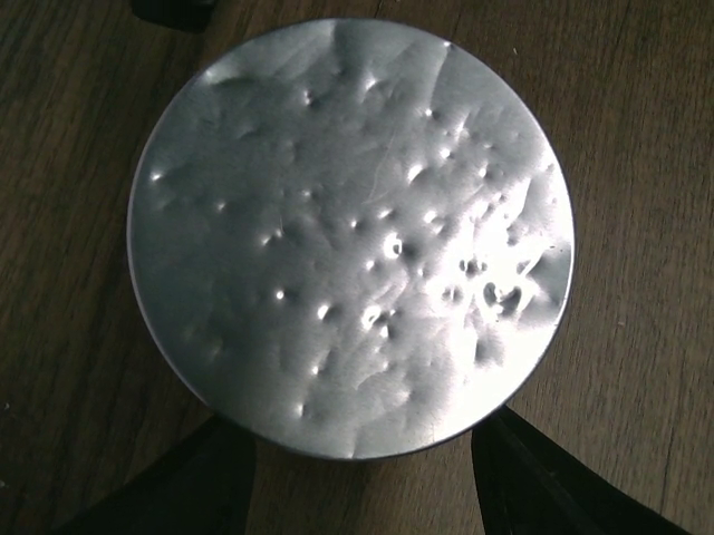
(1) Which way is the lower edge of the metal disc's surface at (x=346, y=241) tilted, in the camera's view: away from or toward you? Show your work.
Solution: Normal (right, down, forward): [0.05, -0.12, -0.99]
Result: Toward
